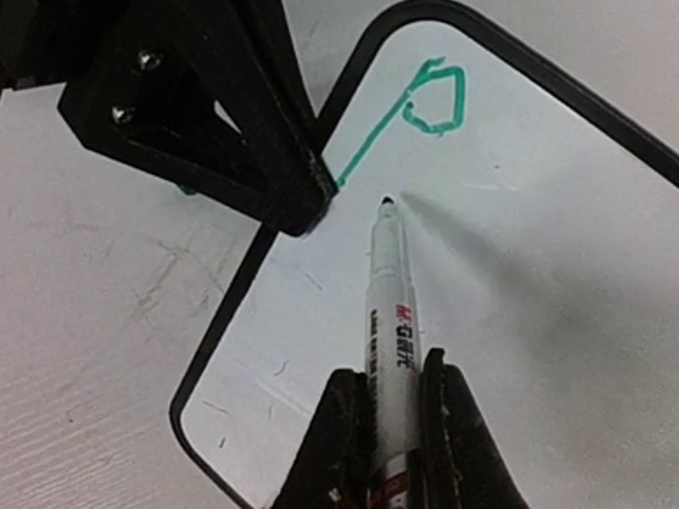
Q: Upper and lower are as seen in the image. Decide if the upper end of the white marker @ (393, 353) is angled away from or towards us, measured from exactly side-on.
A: away
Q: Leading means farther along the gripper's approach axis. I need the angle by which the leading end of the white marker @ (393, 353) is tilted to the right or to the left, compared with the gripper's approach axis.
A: 1° left
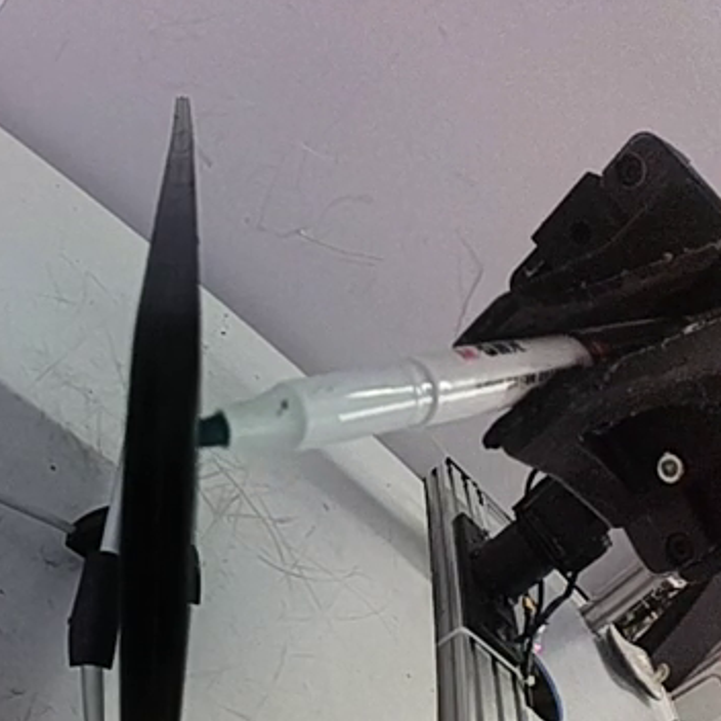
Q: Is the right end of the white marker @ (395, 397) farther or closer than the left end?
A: farther
